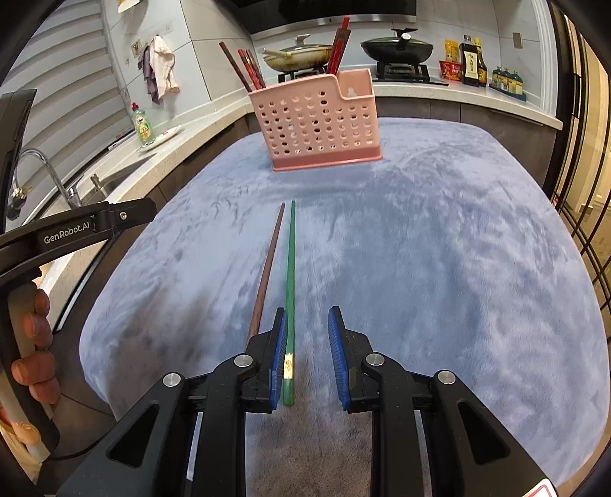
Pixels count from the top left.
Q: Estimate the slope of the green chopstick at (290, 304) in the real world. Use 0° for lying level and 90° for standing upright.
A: 1 deg
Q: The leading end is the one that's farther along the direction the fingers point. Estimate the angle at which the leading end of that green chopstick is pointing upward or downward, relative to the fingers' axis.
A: 30 deg up
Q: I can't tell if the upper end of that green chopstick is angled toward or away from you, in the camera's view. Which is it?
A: away
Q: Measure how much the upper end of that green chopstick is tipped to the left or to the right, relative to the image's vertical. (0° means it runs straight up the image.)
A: 1 deg right
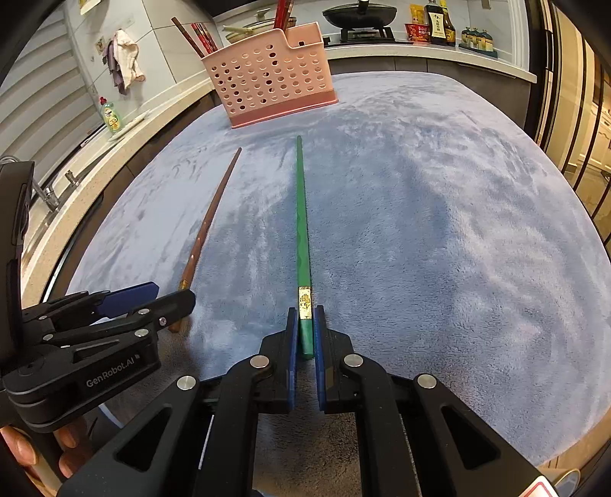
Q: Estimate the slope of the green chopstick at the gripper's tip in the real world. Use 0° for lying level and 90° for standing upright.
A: 1 deg
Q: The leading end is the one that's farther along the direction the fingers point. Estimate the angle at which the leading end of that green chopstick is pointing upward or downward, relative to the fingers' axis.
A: 37 deg up
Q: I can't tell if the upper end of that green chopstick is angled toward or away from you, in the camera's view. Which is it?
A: away
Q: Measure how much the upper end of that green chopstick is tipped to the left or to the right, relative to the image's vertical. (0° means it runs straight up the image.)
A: 2 deg left
